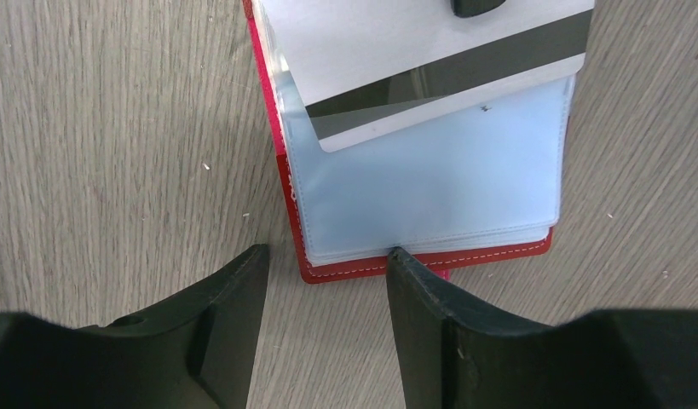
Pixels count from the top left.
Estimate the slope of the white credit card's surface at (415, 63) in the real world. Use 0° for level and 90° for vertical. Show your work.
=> Normal (right, down, forward): x=0.07, y=0.47, z=-0.88
Up: x=0.08, y=0.44, z=-0.90
Result: 2°.
